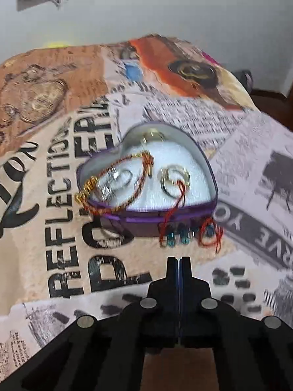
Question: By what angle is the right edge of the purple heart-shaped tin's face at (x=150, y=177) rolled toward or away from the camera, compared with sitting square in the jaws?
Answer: 11 deg away from the camera.

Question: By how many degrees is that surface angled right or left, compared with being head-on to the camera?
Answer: 7 deg right.

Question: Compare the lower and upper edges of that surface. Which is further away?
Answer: The upper edge.

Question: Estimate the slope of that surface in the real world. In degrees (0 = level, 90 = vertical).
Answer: 8 deg.

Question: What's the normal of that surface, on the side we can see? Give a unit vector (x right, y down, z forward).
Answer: (0.07, -0.60, -0.80)

